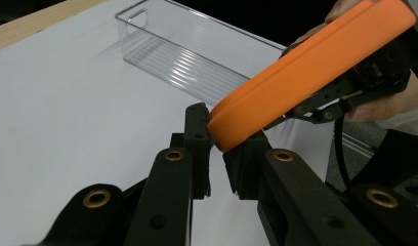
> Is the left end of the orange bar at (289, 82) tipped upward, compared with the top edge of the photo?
no
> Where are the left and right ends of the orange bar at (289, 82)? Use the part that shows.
(210, 135) and (406, 5)
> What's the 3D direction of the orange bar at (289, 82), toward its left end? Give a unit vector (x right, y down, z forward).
[-0.82, 0.55, 0.16]
